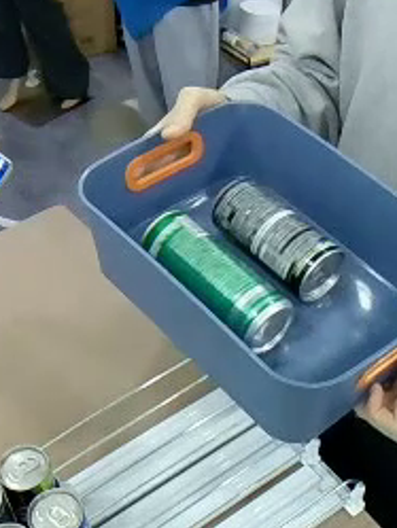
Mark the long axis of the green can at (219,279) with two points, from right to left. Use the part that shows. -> (283,337) and (153,222)
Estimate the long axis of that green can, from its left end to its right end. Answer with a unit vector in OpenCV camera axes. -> x=0.61, y=0.56, z=-0.56
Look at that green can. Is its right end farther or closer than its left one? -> Closer
